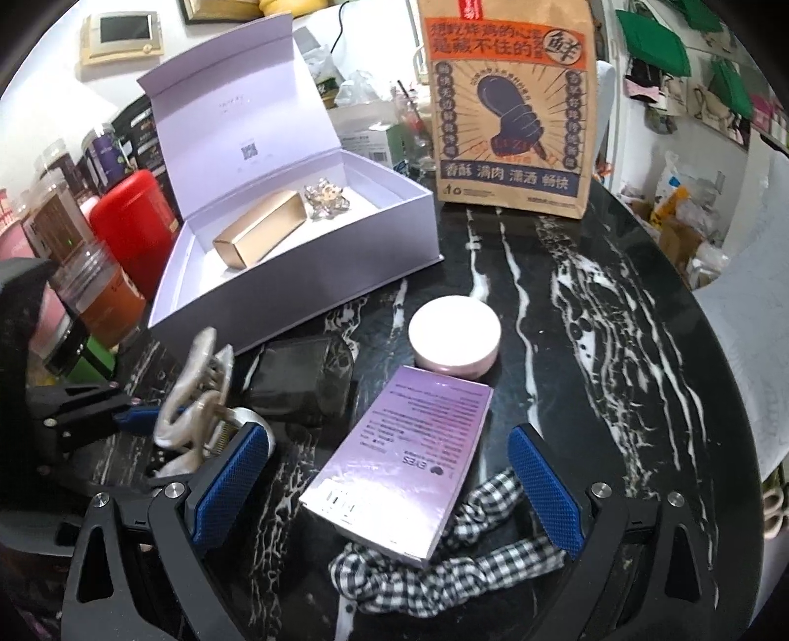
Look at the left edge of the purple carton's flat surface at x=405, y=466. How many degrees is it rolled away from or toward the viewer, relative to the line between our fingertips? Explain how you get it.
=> Normal (right, down, forward): x=-0.02, y=-0.86, z=-0.52
Line between the fingertips: x=1.00, y=0.00, z=0.02
Result: 2 deg away
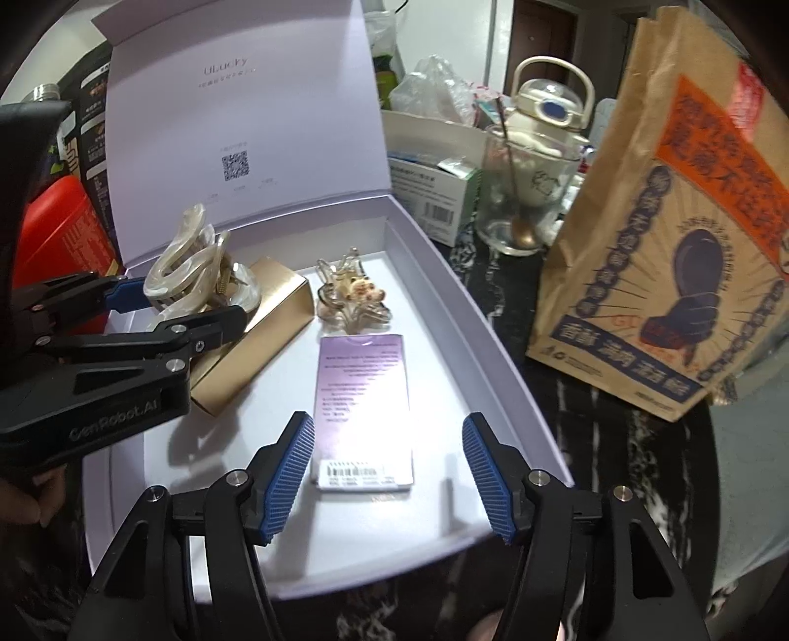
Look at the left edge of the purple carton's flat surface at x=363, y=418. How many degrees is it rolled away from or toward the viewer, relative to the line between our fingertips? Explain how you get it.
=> Normal (right, down, forward): x=0.02, y=-0.63, z=-0.77
Line between the fingertips: x=1.00, y=0.00, z=0.02
Result: 0 deg
